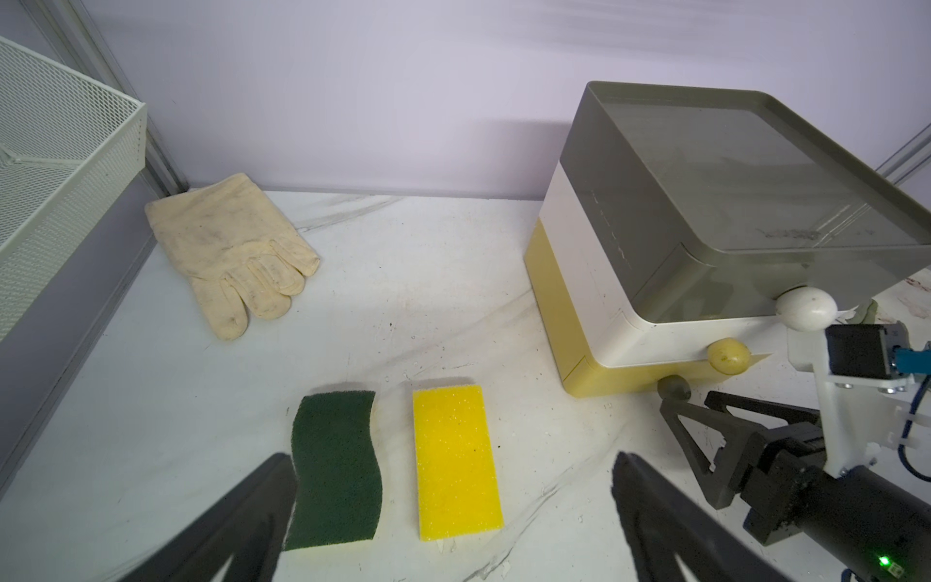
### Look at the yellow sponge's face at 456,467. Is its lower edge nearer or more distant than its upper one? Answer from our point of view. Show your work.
Normal (right, down, forward): x=0.15, y=-0.59, z=-0.79
Result: Nearer.

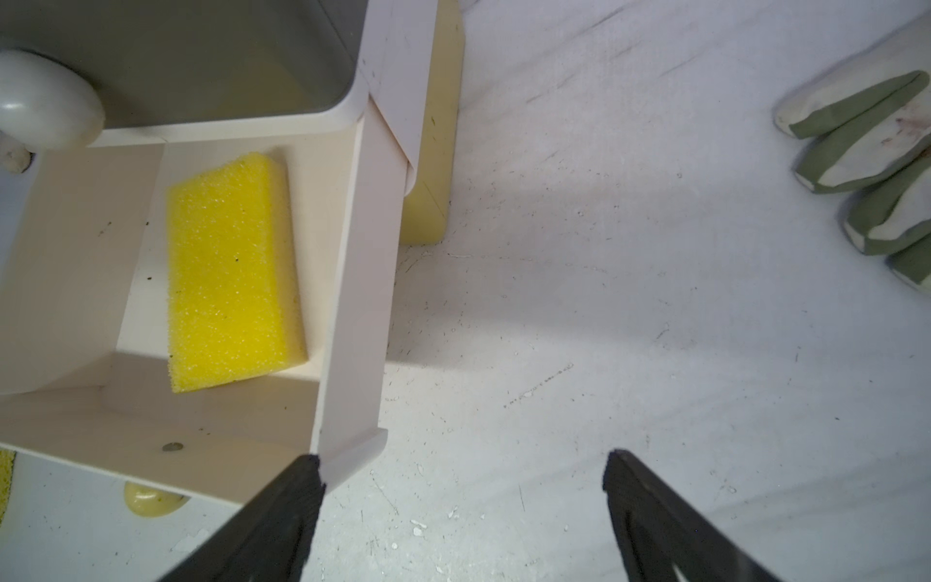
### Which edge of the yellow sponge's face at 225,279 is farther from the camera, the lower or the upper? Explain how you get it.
Normal (right, down, forward): x=-0.19, y=-0.14, z=-0.97
Result: Upper.

